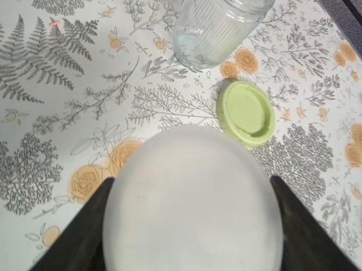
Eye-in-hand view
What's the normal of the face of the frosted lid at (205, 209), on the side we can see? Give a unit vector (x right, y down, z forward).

x=0.04, y=-0.35, z=-0.94

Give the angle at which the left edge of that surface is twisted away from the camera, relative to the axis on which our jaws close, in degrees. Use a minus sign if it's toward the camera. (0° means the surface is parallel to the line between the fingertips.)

-4

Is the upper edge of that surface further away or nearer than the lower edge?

Further away.

